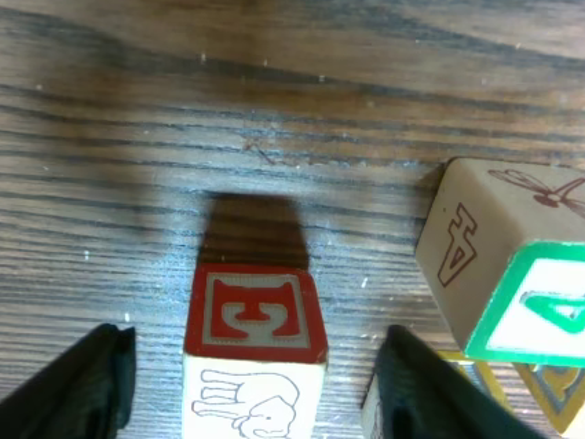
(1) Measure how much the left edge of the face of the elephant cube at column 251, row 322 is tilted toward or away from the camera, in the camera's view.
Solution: 4° toward
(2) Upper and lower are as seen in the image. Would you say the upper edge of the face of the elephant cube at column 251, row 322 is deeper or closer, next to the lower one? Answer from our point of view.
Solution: deeper
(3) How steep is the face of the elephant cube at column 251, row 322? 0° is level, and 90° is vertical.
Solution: 88°
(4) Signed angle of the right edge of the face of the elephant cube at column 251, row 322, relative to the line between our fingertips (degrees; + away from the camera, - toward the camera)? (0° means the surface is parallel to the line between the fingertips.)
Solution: 2
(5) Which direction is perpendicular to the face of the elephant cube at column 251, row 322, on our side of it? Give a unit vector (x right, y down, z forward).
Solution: x=0.10, y=-0.82, z=-0.56
